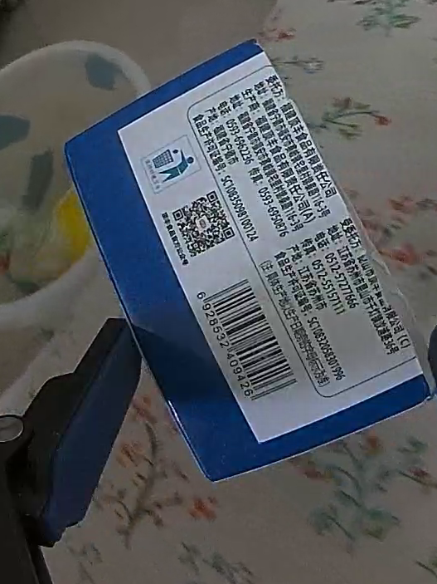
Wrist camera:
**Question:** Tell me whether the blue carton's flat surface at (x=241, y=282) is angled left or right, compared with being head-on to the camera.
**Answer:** Left

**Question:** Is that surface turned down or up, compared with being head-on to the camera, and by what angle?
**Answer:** Down by 2°

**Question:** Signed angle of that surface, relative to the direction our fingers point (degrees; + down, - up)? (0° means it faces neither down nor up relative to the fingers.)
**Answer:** -23

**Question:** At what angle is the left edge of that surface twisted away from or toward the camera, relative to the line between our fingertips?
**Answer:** Away by 9°

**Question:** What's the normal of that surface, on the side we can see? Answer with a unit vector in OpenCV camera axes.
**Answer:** [-0.29, 0.05, -0.96]

